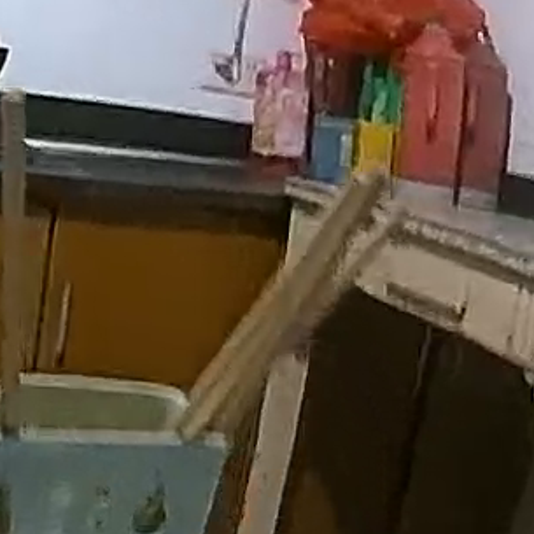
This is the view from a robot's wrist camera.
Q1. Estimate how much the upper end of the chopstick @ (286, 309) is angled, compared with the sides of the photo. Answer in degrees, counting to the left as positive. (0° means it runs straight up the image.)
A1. -38

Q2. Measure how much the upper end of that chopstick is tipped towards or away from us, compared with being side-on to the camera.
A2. towards us by 13°

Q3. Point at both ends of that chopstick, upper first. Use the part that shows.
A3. (385, 176) and (182, 439)

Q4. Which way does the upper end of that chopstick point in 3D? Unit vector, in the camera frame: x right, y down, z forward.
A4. (0.61, -0.77, -0.20)

